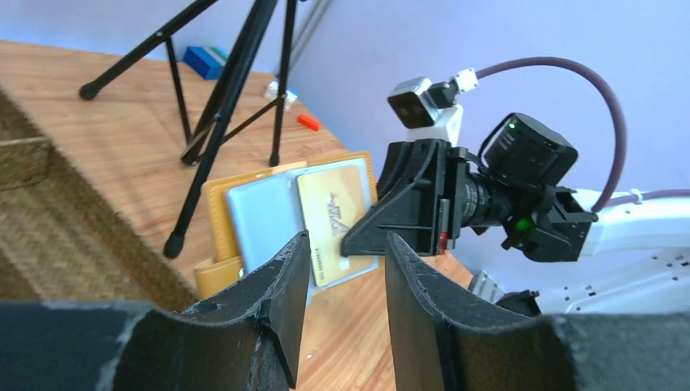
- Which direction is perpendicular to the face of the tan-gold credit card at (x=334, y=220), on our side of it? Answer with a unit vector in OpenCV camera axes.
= [0.59, 0.00, -0.81]
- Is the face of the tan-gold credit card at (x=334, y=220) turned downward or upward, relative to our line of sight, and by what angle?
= 4 degrees down
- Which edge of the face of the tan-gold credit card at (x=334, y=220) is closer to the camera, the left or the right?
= Left
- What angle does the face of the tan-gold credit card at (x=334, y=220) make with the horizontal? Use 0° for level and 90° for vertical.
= 44 degrees
